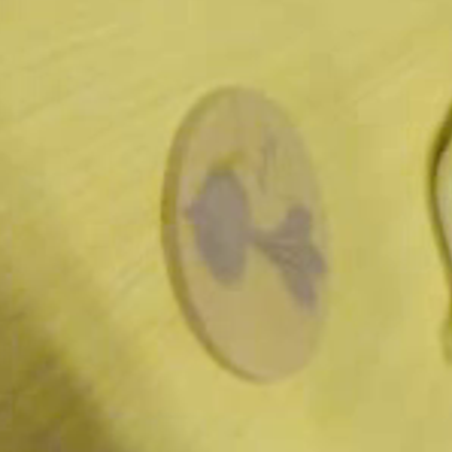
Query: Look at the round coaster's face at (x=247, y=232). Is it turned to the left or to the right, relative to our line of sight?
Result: right
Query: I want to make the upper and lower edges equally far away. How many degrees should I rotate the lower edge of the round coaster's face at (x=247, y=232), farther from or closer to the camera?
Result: turn it farther from the camera by 7°
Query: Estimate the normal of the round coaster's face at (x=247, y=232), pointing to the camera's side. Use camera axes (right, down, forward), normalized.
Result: (0.85, -0.06, -0.52)
